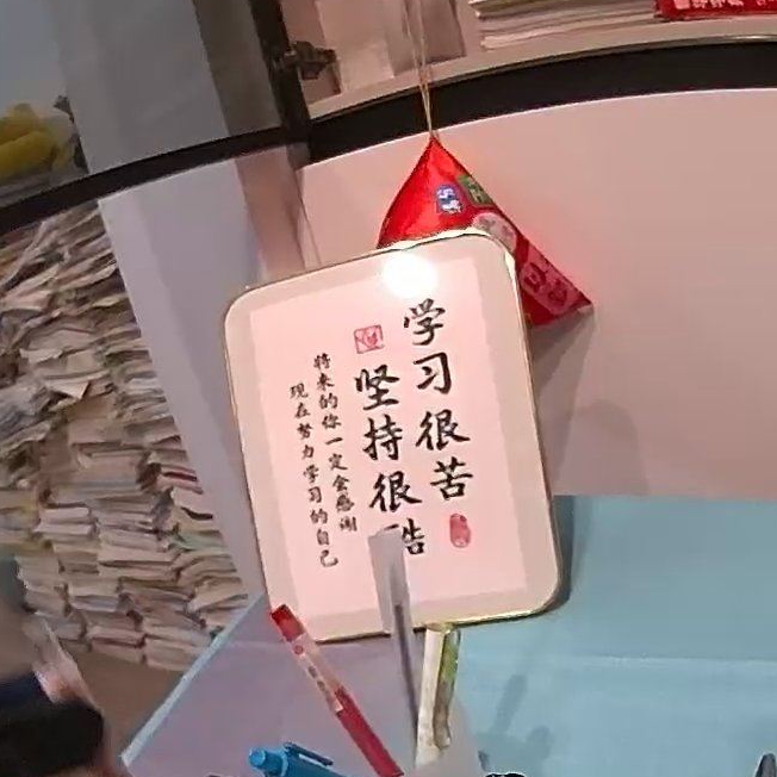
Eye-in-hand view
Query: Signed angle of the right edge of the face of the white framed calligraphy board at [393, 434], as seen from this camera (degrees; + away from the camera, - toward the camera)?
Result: -15
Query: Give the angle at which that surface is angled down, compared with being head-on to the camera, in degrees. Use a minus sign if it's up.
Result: -2
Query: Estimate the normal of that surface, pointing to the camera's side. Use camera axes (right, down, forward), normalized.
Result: (-0.27, -0.10, -0.96)
